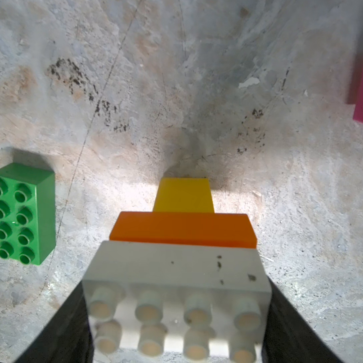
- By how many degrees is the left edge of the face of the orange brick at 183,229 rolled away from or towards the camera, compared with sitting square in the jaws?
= 0 degrees
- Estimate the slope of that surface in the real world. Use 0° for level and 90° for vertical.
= 89 degrees
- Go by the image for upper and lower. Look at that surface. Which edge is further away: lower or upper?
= the upper edge
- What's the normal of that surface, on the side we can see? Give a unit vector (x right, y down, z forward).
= (0.01, -0.90, -0.45)
